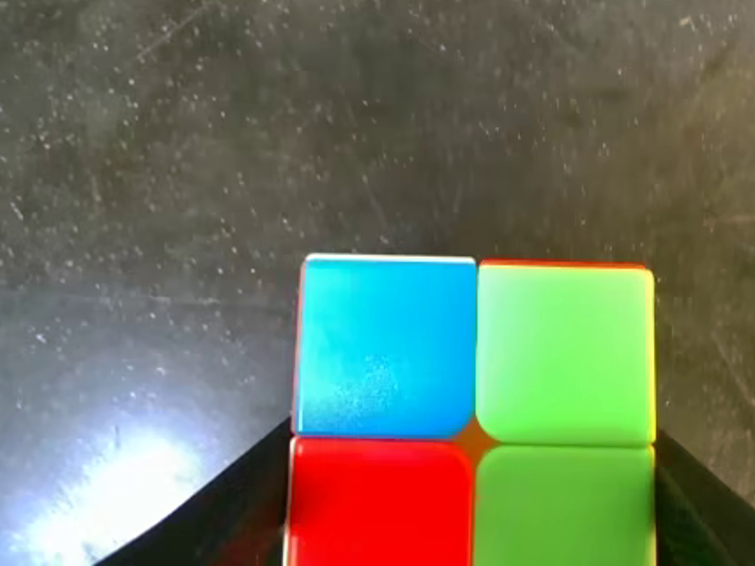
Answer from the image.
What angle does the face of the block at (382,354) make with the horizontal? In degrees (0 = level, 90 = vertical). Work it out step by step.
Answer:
Normal (right, down, forward): x=-0.11, y=-0.13, z=-0.99
Up: x=0.00, y=-0.08, z=-1.00
Result: 7 degrees
